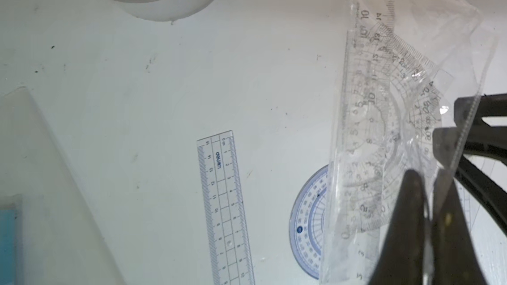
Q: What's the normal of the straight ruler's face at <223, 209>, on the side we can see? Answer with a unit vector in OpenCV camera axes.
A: (-0.15, 0.03, -0.99)
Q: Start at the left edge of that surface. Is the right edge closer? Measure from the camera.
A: Yep
